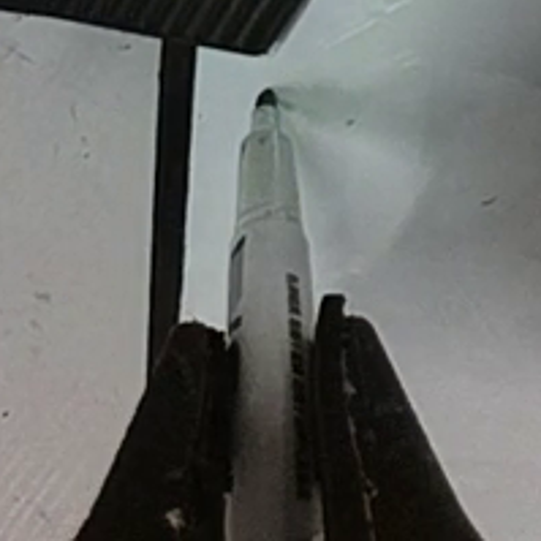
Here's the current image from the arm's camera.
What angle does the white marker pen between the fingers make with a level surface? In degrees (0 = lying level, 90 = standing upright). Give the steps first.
Ends: upper (269, 93); lower (277, 540)
Axis, lower to upper (right, down, forward): (-0.01, -0.57, 0.82)
Up: (-0.12, -0.25, -0.96)
Result: 40 degrees
